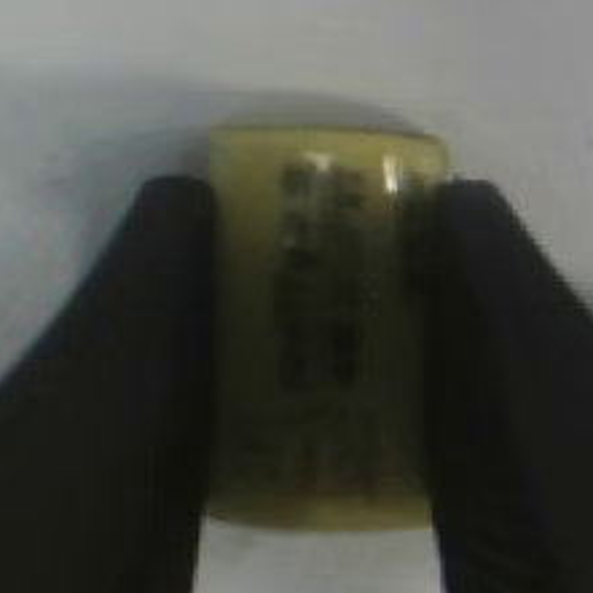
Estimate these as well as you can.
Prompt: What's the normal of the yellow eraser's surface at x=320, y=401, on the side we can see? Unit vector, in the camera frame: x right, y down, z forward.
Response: [-0.02, 0.11, -0.99]

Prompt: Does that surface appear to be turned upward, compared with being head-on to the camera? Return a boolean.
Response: False

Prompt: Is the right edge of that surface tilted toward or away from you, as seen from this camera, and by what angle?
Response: 0°

